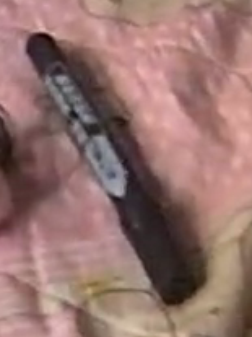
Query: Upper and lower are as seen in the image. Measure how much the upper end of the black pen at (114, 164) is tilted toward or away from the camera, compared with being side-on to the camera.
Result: Away by 47 degrees
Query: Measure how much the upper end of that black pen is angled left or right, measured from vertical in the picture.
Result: Left by 30 degrees
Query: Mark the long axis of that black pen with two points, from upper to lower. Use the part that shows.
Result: (32, 34) and (186, 300)
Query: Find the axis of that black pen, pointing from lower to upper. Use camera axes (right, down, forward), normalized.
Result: [-0.36, -0.60, 0.71]
